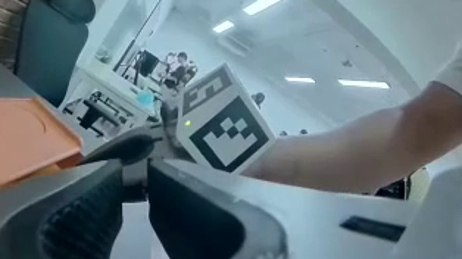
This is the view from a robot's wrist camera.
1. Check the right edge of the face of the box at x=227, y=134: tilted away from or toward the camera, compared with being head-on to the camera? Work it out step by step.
Normal (right, down, forward): x=0.42, y=0.29, z=-0.86
Result: away
